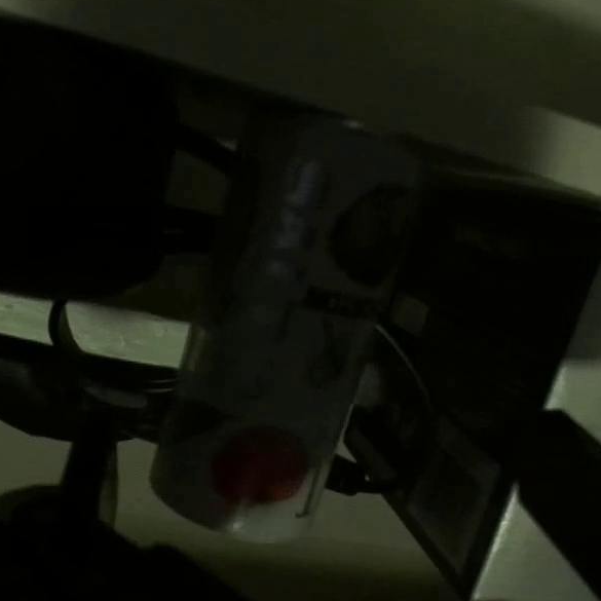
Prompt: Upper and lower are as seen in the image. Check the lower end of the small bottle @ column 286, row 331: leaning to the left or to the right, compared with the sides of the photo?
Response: Left.

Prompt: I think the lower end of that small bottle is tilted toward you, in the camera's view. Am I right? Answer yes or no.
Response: No.

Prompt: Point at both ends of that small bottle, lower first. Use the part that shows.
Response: column 223, row 532 and column 350, row 124

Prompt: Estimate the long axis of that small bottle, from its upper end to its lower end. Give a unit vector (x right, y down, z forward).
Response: [-0.29, 0.95, 0.10]

